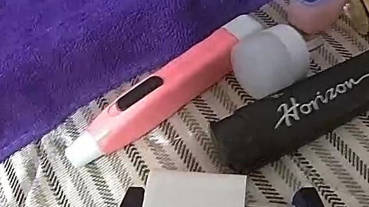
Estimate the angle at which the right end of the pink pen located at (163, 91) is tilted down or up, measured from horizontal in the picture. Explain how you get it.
Ends: right (256, 19); left (72, 165)
Result: 38 degrees up
